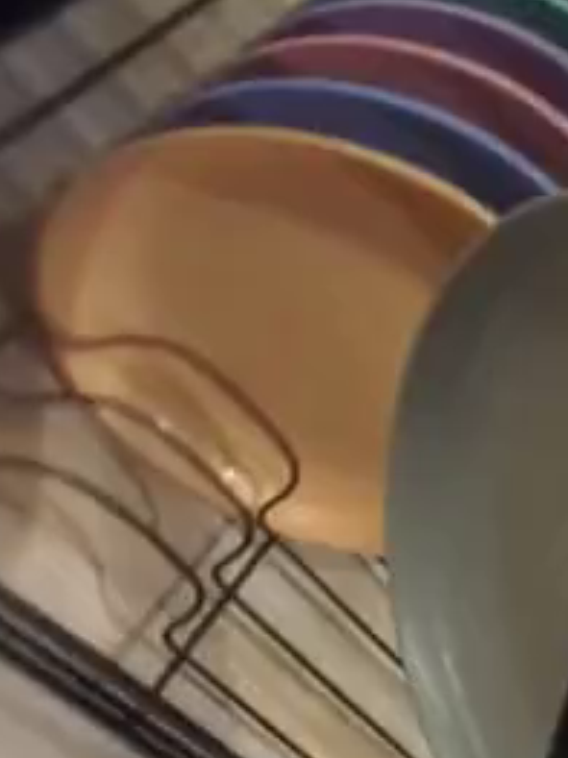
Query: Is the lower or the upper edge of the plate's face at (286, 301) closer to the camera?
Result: Upper.
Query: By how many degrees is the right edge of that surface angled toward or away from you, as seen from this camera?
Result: Toward by 20°.
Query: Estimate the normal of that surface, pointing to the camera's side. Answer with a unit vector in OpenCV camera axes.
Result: [-0.28, 0.58, -0.77]
